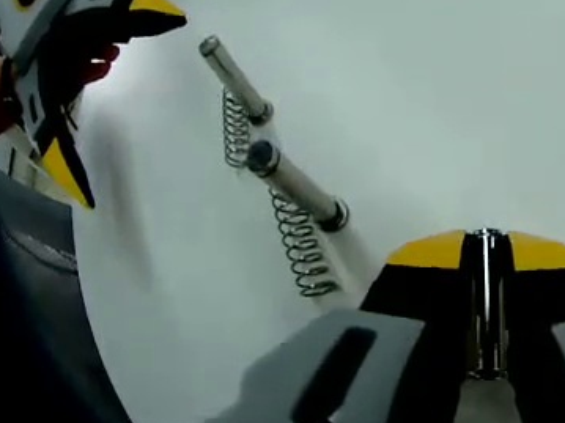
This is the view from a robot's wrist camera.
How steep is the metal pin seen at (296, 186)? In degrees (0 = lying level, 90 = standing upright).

90 degrees

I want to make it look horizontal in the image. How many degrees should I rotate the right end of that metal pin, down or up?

turn it 40 degrees up

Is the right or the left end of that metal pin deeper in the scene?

the right end

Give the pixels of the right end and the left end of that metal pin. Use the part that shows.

(345, 224) and (250, 145)

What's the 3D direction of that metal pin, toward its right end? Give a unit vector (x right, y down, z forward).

[0.50, 0.30, 0.81]

